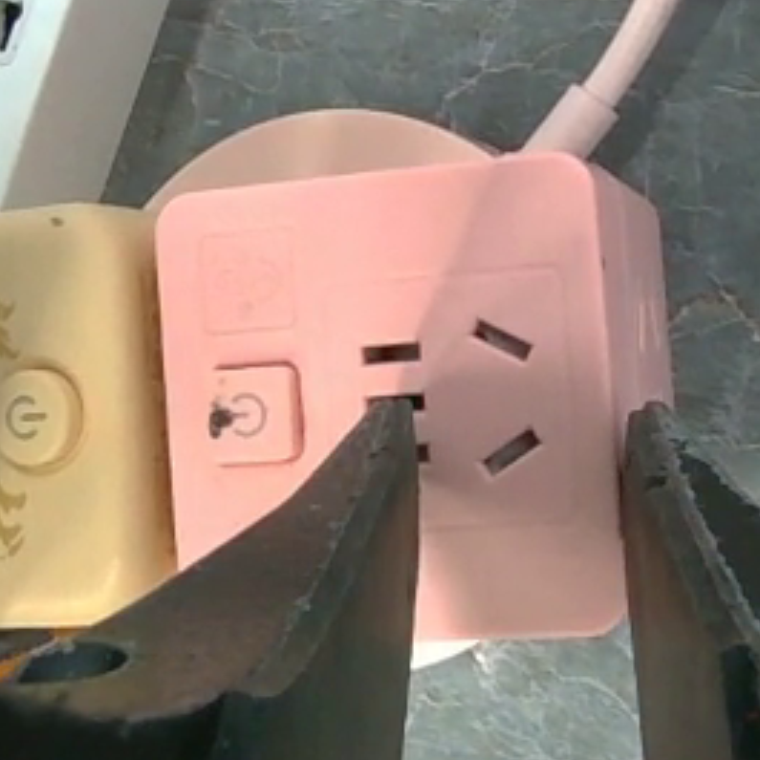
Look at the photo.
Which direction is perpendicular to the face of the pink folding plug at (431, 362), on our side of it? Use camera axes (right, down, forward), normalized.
x=-0.27, y=0.02, z=-0.96
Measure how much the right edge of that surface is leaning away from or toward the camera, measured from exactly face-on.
toward the camera by 13°
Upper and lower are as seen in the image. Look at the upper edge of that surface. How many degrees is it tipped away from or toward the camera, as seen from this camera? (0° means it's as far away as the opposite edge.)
0°
